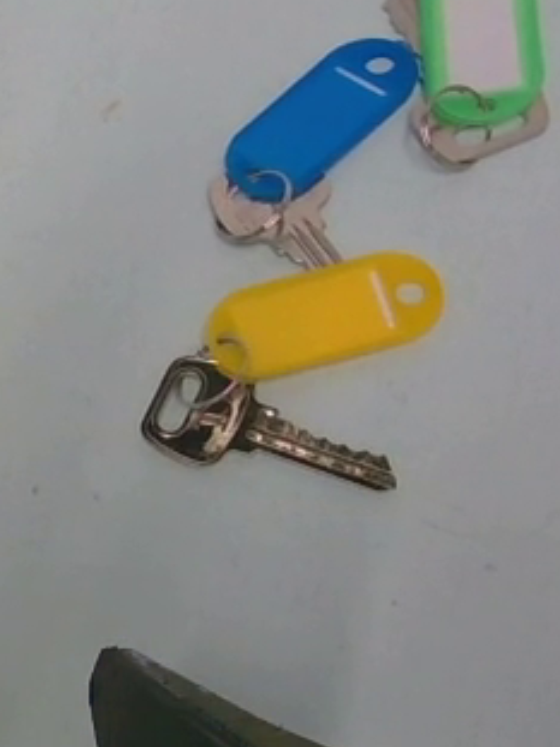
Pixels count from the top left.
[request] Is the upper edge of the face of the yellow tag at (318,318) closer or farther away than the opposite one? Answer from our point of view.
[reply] farther away
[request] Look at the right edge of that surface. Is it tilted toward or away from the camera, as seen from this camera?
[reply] away
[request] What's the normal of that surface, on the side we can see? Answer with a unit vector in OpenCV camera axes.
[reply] [0.14, -0.37, -0.92]
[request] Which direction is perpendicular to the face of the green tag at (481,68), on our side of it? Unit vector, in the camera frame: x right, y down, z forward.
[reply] [0.07, -0.47, -0.88]
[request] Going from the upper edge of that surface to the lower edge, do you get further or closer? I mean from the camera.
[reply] closer
